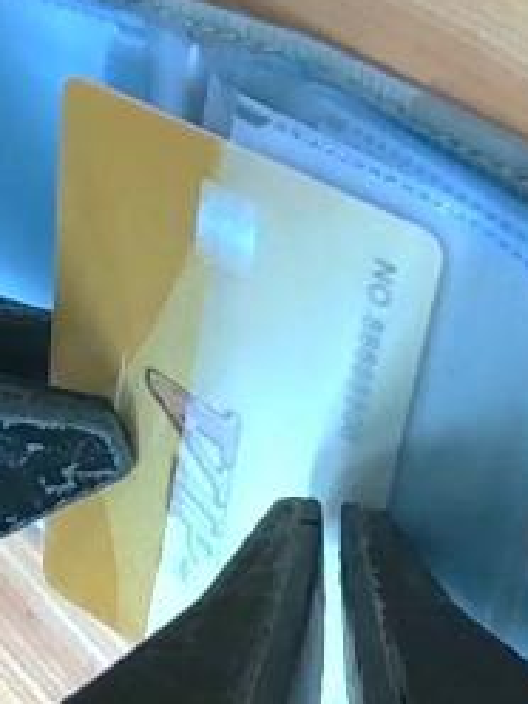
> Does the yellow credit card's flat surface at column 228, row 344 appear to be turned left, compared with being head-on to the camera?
Yes
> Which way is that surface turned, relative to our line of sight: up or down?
Down
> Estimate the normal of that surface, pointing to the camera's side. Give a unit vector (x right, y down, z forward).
(-0.60, 0.35, -0.72)
